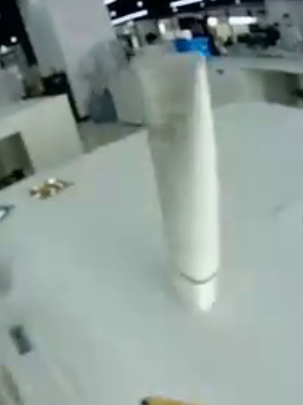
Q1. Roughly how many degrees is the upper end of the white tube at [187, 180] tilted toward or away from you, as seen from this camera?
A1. Toward by 27 deg

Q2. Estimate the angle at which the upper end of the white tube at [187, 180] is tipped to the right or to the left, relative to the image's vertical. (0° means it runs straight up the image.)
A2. Left by 7 deg

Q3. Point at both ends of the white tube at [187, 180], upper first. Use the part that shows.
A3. [164, 52] and [195, 310]

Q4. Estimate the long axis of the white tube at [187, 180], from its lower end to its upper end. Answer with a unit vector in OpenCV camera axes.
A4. x=-0.14, y=-0.89, z=-0.44

